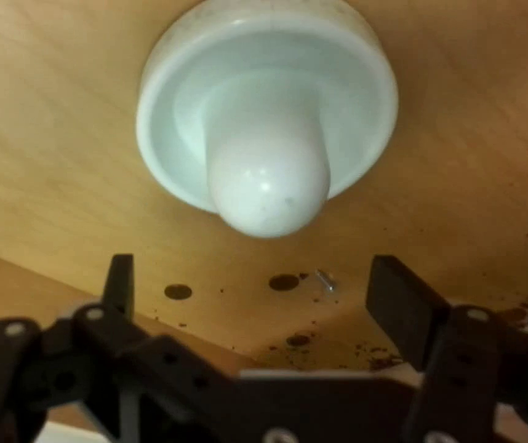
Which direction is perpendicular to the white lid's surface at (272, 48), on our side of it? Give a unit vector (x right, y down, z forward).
[0.10, 0.74, -0.67]

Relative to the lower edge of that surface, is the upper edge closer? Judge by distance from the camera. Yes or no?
Yes.

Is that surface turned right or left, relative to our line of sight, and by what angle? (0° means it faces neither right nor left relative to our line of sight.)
8° right.

